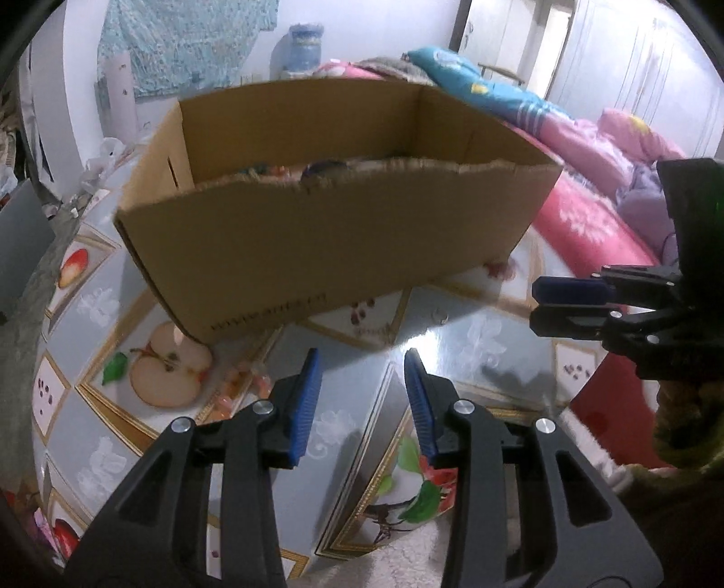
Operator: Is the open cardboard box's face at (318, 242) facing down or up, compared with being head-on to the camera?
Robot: Down.
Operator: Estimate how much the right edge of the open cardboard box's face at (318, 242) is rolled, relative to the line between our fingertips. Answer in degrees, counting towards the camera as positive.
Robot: -24
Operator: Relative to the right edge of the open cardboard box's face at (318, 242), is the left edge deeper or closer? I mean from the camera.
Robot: Closer.
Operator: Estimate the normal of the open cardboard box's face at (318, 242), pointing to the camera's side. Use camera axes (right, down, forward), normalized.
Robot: [0.40, 0.78, -0.48]
